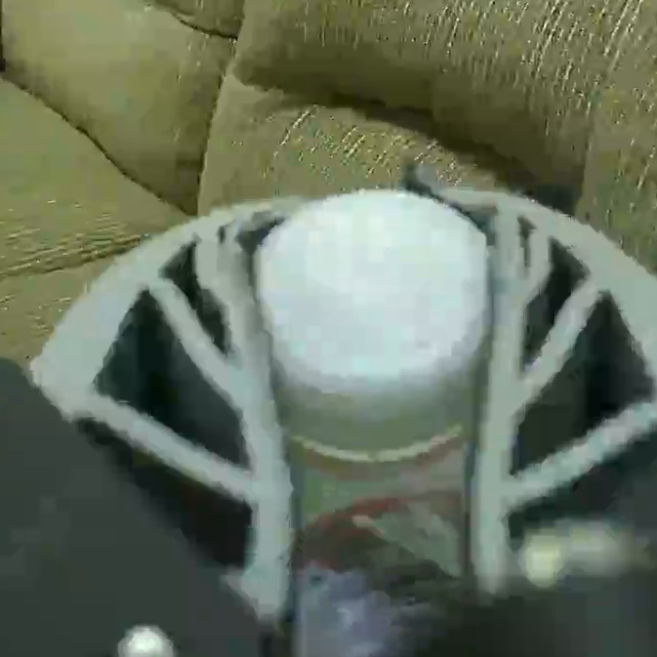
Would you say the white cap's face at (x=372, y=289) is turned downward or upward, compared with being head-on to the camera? Up.
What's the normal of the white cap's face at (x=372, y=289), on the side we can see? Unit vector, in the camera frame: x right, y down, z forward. x=-0.02, y=-0.46, z=-0.89
